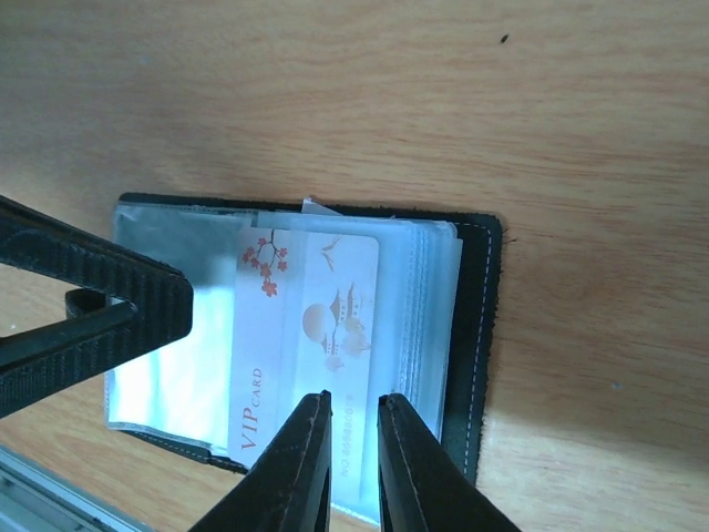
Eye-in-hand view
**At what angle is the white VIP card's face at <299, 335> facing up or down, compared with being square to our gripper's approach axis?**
Up by 24°

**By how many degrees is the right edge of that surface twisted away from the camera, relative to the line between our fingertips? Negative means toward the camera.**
-25

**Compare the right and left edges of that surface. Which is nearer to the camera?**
Right

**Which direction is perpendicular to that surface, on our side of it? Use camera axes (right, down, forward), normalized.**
(-0.43, 0.03, -0.90)

